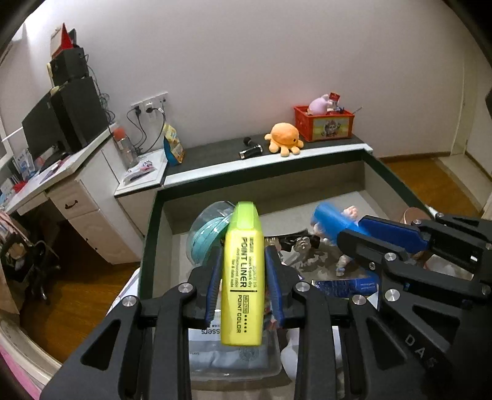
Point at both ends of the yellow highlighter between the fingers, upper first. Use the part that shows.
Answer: (244, 201) and (243, 345)
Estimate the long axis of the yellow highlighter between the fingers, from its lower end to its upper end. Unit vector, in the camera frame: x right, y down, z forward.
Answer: x=-0.01, y=-0.72, z=0.70
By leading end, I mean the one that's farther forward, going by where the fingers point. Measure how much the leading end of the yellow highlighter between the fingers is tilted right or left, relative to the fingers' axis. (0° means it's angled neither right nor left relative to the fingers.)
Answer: 1° right
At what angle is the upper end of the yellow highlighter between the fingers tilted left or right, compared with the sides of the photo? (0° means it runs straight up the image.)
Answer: 0°
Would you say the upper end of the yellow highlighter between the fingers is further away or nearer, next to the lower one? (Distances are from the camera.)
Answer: further away
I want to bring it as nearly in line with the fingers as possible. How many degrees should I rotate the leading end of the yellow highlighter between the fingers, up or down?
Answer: turn it 31° down
